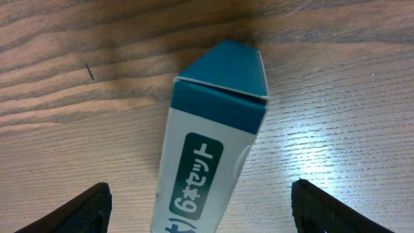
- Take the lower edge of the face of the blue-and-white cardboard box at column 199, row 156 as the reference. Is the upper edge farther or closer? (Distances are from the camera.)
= closer
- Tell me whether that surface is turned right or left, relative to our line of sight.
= left
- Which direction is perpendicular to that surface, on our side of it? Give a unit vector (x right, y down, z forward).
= [-0.17, 0.44, -0.88]
